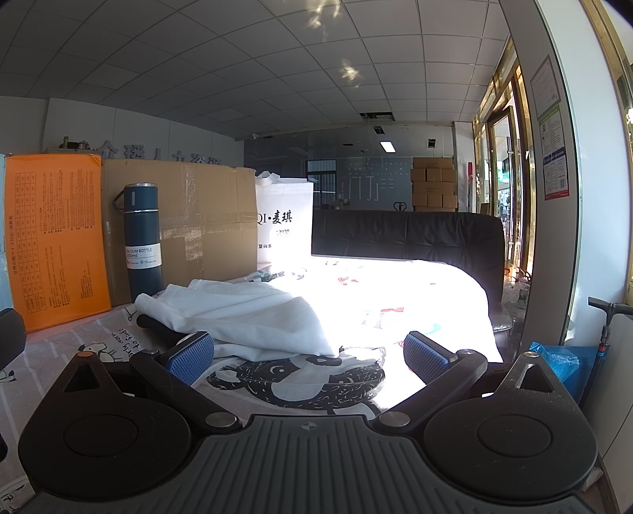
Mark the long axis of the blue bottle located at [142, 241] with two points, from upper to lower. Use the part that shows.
[143, 182] and [146, 300]
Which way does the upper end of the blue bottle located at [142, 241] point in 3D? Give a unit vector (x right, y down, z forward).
[0.05, -0.99, -0.15]
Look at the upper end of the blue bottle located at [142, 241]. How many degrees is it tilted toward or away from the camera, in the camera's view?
6° toward the camera
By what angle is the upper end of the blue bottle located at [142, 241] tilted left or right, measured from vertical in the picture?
1° left
